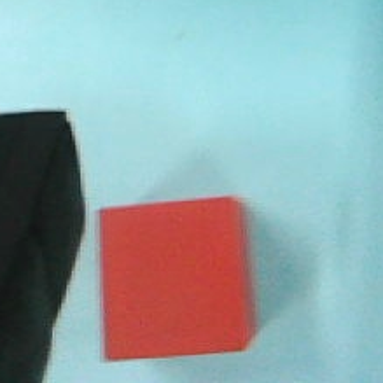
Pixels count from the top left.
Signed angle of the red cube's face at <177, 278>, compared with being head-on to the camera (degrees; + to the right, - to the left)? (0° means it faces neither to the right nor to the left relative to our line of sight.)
-9
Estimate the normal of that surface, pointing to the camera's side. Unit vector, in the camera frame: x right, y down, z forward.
x=-0.14, y=-0.16, z=-0.98
